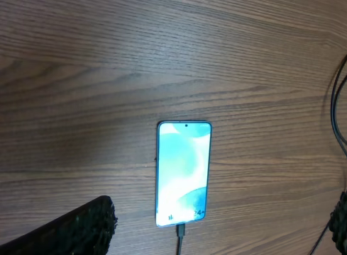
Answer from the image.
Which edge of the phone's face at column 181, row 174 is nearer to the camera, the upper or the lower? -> the upper edge
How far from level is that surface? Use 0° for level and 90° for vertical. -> 2 degrees
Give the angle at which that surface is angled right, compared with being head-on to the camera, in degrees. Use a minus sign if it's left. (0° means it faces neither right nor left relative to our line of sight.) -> 13
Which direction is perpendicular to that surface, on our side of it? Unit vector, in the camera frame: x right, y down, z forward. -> [0.17, 0.23, -0.96]
